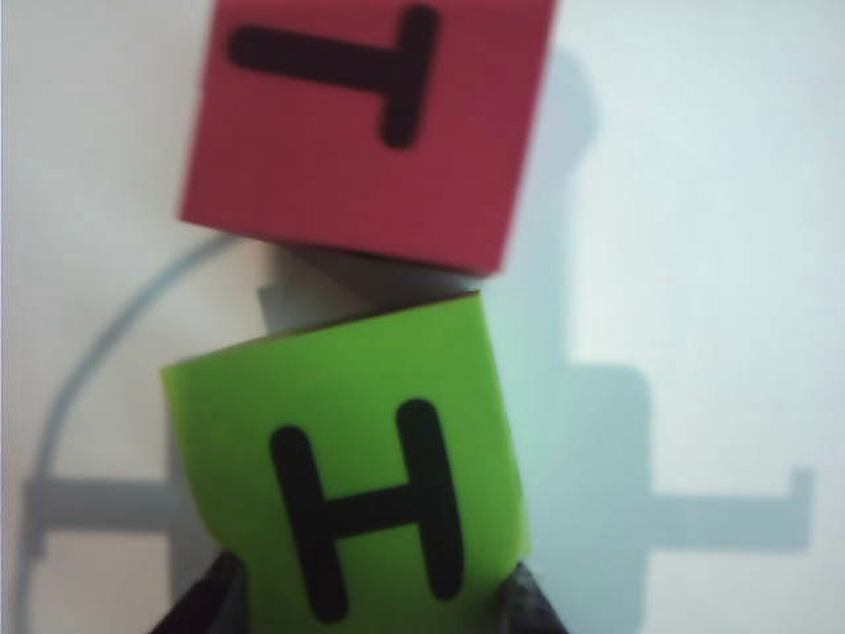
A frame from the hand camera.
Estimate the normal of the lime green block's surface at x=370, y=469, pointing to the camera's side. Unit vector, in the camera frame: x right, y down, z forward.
x=0.01, y=0.01, z=-1.00
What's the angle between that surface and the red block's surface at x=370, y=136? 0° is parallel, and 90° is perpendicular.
4°
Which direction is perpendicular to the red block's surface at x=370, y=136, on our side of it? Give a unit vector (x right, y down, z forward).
x=-0.04, y=0.06, z=-1.00
